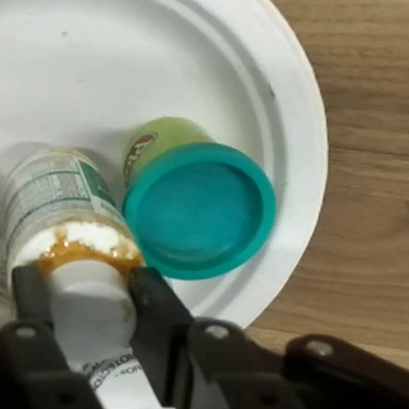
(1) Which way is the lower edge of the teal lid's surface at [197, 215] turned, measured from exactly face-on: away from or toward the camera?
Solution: away
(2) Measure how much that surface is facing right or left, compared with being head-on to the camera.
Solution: right by 13°
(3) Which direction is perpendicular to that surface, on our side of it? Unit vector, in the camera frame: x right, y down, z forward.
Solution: (0.21, 0.43, -0.88)
